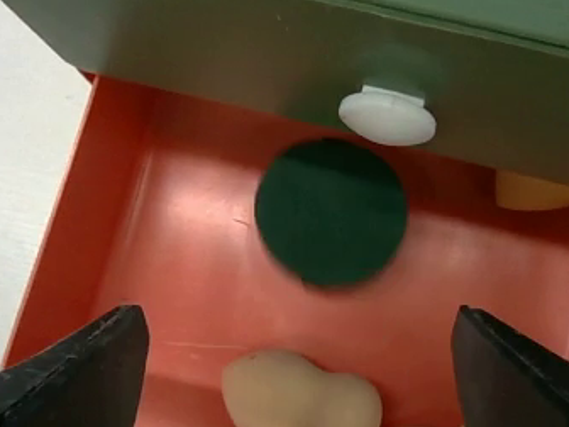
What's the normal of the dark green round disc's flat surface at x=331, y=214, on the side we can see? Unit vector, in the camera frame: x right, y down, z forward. (-0.13, -0.18, -0.97)
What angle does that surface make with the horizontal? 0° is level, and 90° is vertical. 4°
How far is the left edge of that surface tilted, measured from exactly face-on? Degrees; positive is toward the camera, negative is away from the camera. -4
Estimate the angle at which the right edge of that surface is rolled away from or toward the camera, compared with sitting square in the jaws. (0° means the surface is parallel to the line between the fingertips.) toward by 5°
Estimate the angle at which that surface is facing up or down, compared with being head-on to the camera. up by 10°
